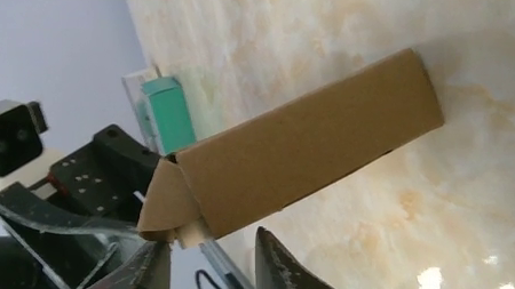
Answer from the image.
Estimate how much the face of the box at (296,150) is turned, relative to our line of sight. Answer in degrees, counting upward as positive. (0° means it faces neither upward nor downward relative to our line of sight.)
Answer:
9
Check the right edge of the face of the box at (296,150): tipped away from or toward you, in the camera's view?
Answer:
away
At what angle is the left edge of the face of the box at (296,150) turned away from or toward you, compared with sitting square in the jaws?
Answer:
7° toward
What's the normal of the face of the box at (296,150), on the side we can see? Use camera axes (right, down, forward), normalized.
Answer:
x=0.20, y=-0.17, z=-0.97
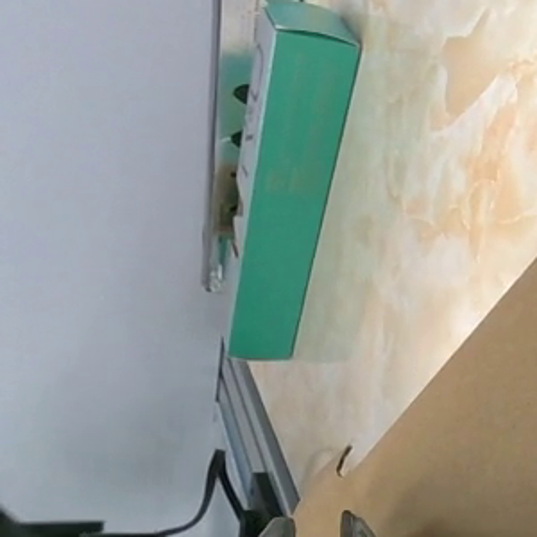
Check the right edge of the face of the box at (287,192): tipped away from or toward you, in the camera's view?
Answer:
away
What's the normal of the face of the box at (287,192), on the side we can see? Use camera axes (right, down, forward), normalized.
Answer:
x=0.14, y=0.51, z=-0.85
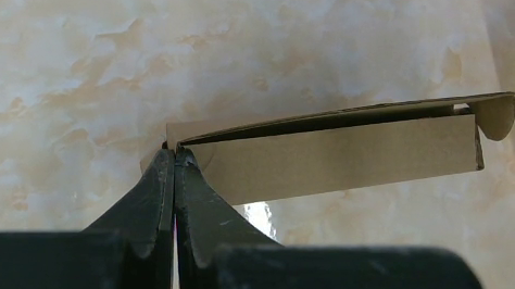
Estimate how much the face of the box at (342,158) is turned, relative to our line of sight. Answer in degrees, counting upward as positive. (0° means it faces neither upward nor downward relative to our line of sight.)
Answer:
-14
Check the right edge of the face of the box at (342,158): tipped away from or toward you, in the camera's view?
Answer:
away
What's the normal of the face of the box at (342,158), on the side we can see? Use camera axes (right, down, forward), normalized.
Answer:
x=0.37, y=0.19, z=-0.91
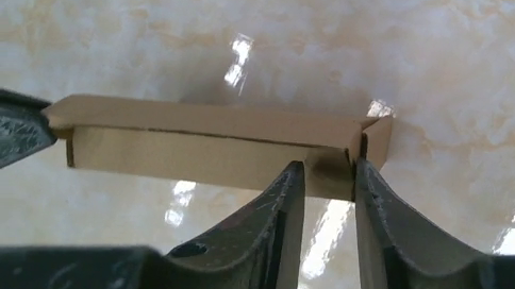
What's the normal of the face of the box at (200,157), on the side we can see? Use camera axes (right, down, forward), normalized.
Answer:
x=-0.43, y=0.44, z=-0.79
